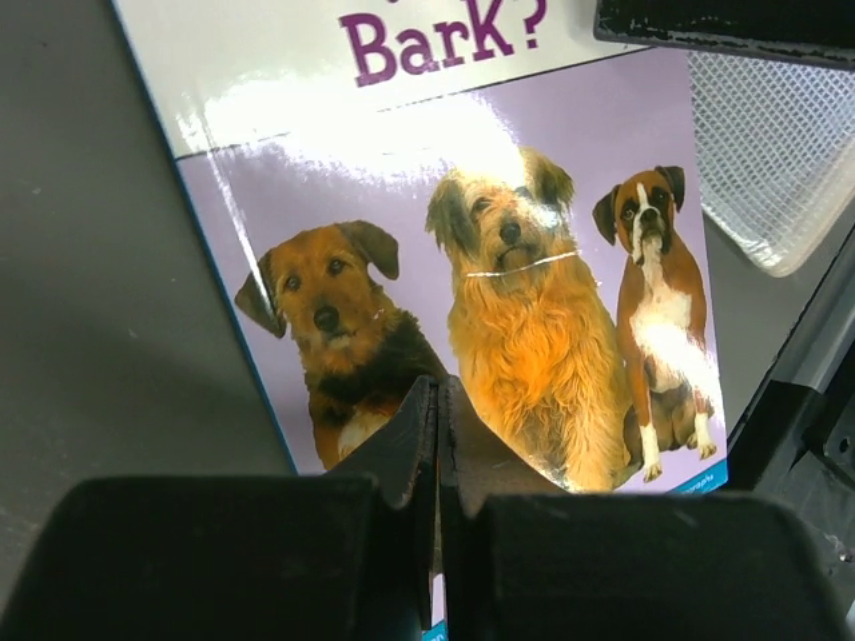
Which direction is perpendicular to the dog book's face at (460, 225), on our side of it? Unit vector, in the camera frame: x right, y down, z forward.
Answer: x=0.36, y=0.19, z=-0.92
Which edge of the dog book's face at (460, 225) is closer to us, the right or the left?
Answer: Left
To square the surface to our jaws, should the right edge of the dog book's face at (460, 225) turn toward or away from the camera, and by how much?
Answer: Turn it 23 degrees toward the camera
